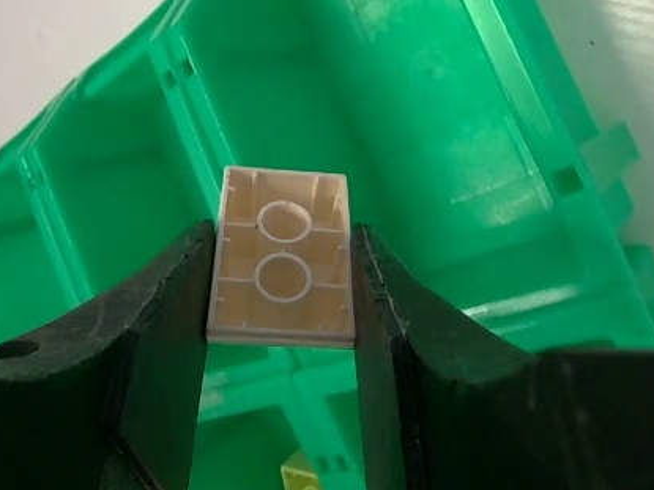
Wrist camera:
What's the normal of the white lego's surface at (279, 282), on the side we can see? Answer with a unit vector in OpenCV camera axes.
(0.11, -0.48, -0.87)
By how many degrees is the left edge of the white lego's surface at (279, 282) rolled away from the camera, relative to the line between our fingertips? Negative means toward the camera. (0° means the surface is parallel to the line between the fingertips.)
-5
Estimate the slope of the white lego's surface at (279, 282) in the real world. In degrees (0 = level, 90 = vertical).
61 degrees.
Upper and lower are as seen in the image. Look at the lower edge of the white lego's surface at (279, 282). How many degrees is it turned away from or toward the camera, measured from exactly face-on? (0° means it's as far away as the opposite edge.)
26 degrees toward the camera.
